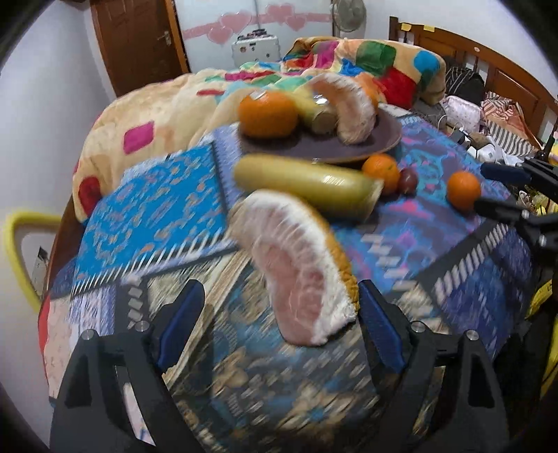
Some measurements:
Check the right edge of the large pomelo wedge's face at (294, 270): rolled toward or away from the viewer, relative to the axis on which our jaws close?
toward the viewer

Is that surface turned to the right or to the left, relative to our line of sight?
to the left

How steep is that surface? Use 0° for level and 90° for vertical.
36°

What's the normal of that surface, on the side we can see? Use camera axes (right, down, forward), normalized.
x=-0.56, y=-0.20, z=-0.80

